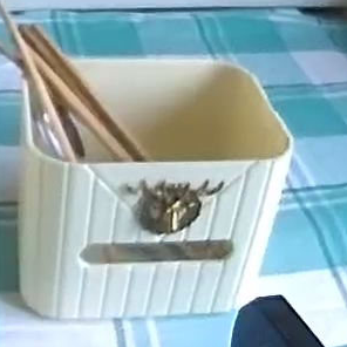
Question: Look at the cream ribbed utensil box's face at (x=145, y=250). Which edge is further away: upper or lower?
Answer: Lower.

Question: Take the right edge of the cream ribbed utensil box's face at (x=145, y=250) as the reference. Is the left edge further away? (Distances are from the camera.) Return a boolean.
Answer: False

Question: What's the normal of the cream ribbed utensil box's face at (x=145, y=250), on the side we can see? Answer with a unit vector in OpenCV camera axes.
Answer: (0.21, 0.59, -0.78)

